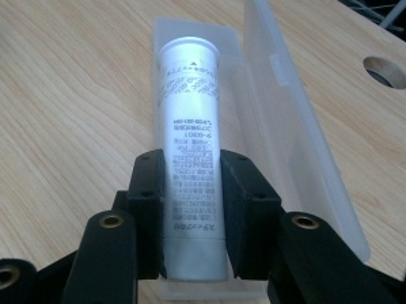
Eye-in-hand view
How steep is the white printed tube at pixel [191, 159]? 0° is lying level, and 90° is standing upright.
15 deg.

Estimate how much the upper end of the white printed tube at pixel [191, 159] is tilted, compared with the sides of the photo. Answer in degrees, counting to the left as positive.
2

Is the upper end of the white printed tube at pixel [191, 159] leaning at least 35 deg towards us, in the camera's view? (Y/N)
N

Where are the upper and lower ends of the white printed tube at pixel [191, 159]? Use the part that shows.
[187, 37] and [195, 280]

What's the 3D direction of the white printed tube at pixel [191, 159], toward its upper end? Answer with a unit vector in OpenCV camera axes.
x=-0.05, y=-0.94, z=0.33

